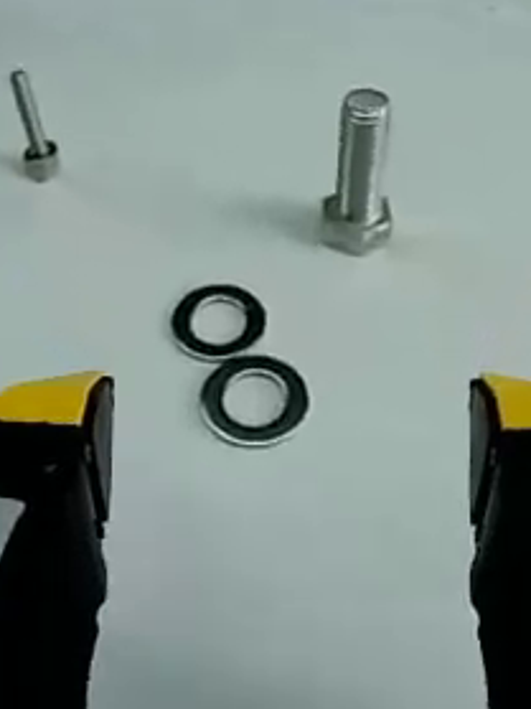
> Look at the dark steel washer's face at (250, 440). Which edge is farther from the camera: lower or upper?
Upper
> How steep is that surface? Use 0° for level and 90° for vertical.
0 deg
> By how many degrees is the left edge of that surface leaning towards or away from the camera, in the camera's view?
Away by 3 deg
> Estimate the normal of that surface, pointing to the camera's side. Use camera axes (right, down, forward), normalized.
(-0.02, -0.56, -0.83)
